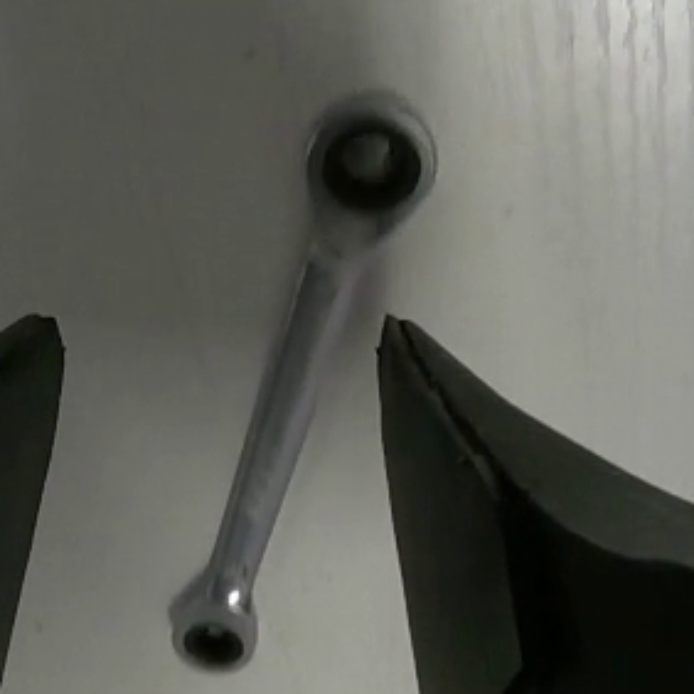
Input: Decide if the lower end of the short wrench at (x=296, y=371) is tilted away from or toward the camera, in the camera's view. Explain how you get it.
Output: Ends: lower (x=198, y=664); upper (x=388, y=96)
Axis, upper to lower (right, down, forward): (-0.29, 0.81, 0.52)
Result: Away
